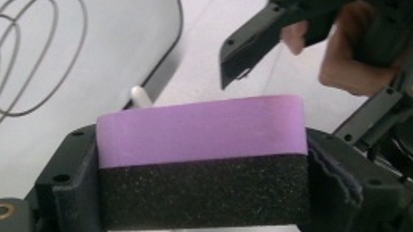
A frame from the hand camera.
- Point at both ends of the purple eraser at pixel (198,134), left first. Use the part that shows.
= (96,143) and (305,125)
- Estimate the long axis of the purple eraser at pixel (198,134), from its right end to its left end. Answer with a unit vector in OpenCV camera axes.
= x=-1.00, y=0.08, z=0.02
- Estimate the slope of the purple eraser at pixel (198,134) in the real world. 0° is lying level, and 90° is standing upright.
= 23 deg
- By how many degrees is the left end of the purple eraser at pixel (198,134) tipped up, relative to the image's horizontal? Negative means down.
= -5
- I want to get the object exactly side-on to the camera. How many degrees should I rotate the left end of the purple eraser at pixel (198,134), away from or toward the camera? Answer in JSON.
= {"turn": "toward", "degrees": 3}
